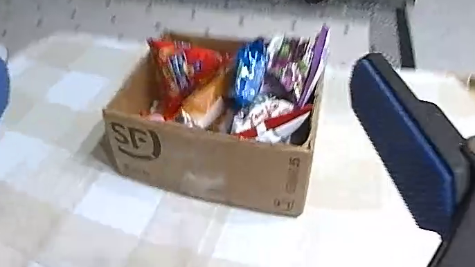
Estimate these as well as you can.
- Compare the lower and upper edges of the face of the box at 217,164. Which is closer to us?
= Upper
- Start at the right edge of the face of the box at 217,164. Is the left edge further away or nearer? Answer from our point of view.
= Further away
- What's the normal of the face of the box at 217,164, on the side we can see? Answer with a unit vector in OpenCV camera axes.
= x=-0.27, y=0.65, z=-0.71
